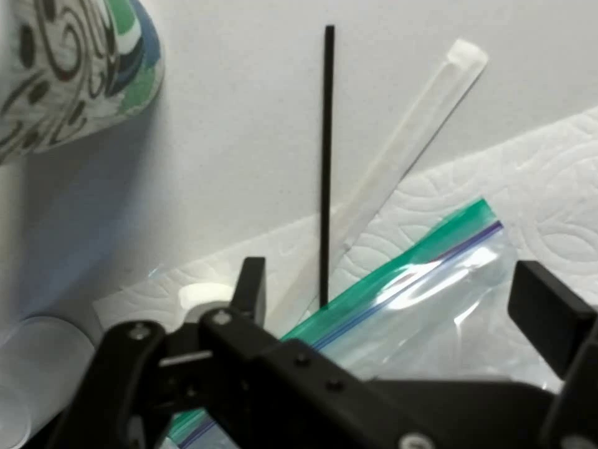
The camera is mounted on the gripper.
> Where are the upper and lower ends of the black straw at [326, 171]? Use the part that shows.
[329, 25] and [323, 307]
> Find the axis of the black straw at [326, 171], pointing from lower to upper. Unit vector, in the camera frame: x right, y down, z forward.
x=0.01, y=-0.97, z=-0.24
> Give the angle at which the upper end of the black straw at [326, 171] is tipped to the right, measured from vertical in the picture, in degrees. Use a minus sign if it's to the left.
1
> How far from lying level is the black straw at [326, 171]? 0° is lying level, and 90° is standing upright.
0 deg
